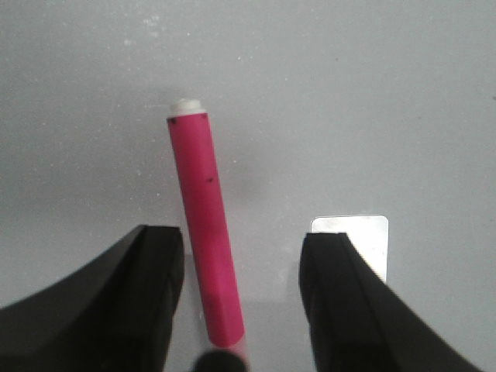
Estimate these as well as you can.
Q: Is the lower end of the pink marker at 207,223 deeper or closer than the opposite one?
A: deeper
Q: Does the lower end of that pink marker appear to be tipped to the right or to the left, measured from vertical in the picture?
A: to the right
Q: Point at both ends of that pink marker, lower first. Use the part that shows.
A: 231,359 and 184,99
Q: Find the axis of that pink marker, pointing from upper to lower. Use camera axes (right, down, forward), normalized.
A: x=0.16, y=0.97, z=0.19
